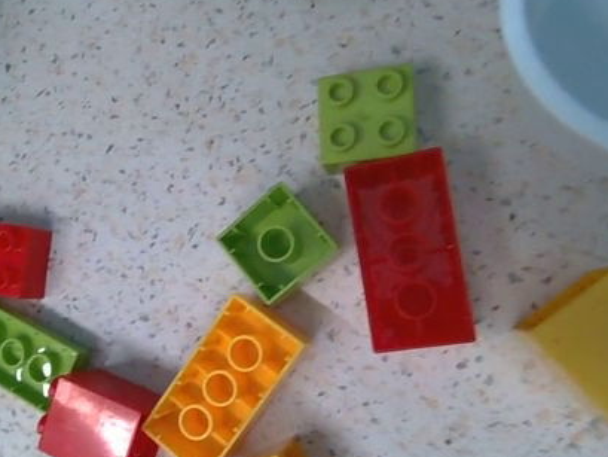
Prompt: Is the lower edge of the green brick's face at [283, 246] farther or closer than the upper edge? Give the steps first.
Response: Normal (right, down, forward): x=-0.14, y=-0.17, z=-0.98
Result: Closer

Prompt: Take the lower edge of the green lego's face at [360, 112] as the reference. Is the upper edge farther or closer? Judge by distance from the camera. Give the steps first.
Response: Normal (right, down, forward): x=-0.17, y=-0.14, z=-0.97
Result: Farther

